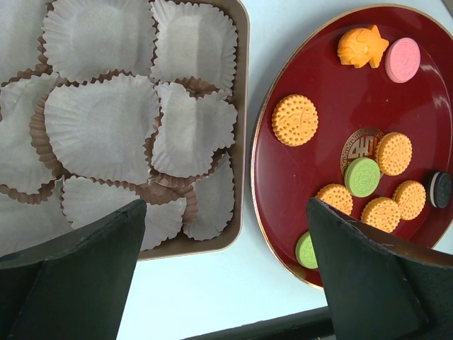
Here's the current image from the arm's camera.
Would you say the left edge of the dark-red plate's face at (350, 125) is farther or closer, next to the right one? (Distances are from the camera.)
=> closer
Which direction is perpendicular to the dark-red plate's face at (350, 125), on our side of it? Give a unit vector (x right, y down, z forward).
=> (0.32, 0.20, -0.93)
